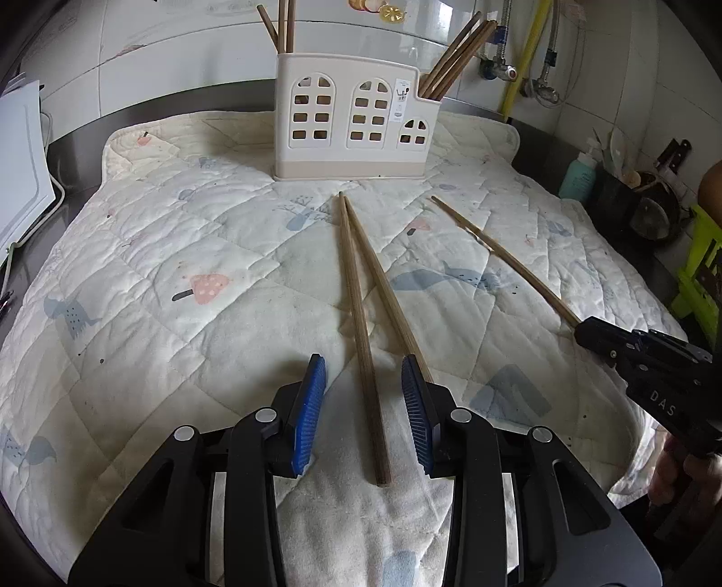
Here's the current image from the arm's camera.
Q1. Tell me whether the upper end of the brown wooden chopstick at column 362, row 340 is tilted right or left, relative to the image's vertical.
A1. left

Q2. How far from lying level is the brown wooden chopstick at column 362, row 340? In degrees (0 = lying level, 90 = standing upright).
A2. 1°

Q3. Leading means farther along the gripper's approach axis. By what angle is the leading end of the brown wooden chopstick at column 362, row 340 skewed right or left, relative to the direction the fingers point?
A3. left by 8°

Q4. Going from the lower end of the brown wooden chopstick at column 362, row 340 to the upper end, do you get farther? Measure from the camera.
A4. yes

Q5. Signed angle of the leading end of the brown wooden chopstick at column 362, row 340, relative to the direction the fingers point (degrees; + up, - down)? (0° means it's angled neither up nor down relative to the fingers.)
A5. 31

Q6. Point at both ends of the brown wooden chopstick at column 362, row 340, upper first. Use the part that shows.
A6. column 340, row 193 and column 385, row 485

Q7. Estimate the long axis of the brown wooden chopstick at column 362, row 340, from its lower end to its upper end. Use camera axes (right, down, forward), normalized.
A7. x=-0.12, y=-0.72, z=0.68

